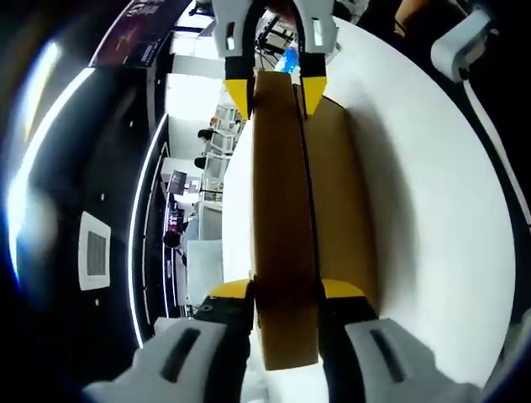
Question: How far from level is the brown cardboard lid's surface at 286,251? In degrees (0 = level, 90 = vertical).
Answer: 65 degrees

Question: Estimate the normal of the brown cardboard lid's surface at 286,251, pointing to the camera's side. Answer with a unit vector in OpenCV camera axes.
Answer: [-0.03, -0.28, -0.96]

